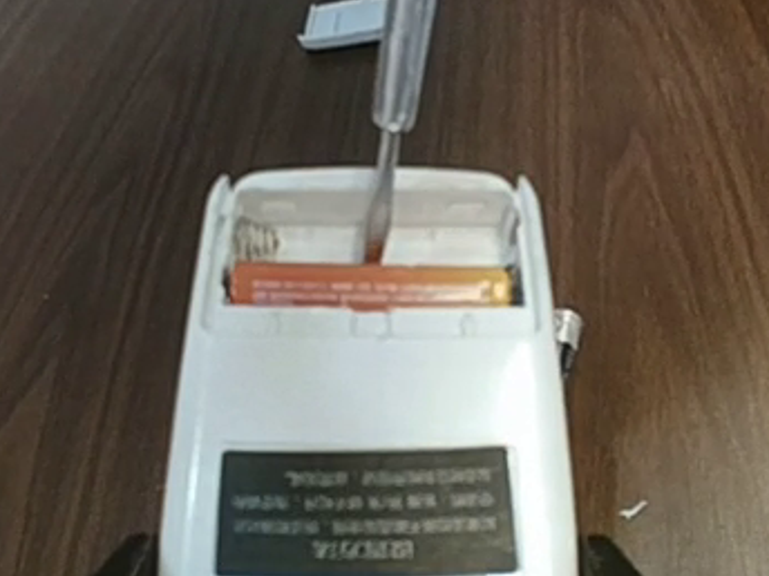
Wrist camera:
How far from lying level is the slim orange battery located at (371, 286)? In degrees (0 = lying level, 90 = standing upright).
16°

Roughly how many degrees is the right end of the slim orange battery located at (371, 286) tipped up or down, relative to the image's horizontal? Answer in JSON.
{"direction": "down", "degrees": 1}

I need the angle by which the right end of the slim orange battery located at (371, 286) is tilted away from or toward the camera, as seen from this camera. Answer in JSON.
{"direction": "away", "degrees": 1}

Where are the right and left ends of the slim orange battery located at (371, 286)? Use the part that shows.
(510, 287) and (231, 283)

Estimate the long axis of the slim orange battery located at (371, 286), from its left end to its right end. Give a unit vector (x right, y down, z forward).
(1.00, 0.01, 0.03)

